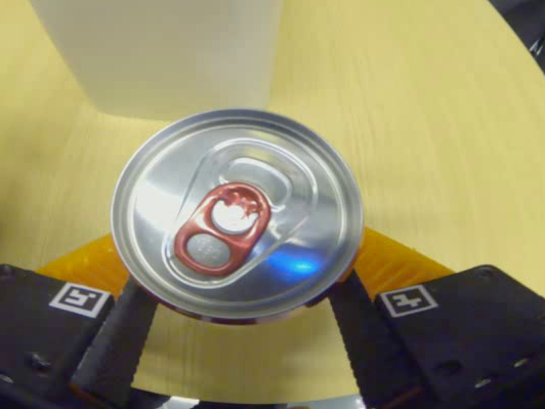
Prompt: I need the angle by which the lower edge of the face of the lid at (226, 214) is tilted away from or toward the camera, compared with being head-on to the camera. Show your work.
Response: Normal (right, down, forward): x=0.03, y=-0.09, z=-1.00
Result: 3 degrees toward

